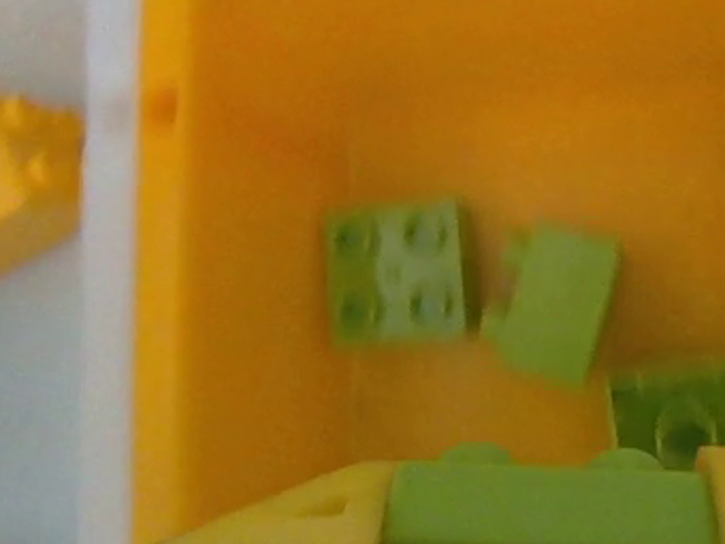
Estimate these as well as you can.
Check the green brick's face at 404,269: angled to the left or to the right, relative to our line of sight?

left

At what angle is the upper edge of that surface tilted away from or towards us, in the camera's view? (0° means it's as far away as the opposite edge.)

0 degrees

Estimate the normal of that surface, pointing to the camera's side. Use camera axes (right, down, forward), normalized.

[-0.24, 0.01, -0.97]

